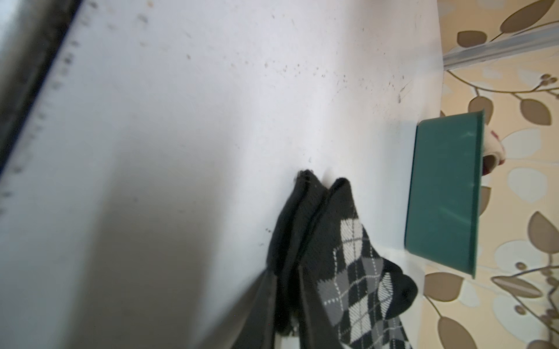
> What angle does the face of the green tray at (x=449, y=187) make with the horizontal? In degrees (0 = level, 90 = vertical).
85 degrees.
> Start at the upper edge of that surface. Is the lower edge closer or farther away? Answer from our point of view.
Closer.
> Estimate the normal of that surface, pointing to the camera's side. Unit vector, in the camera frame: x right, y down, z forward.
[-0.73, -0.24, -0.64]
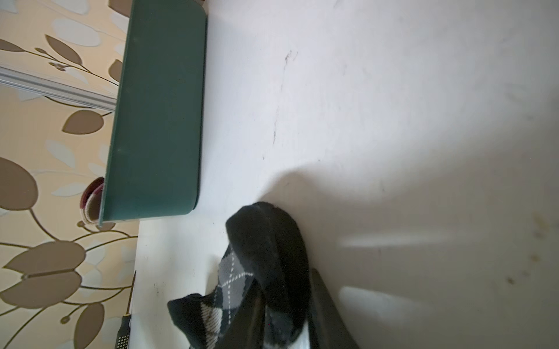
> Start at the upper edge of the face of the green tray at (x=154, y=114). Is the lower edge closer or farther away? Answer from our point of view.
Closer.
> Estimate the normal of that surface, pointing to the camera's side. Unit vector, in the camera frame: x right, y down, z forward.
[0.69, -0.16, -0.71]
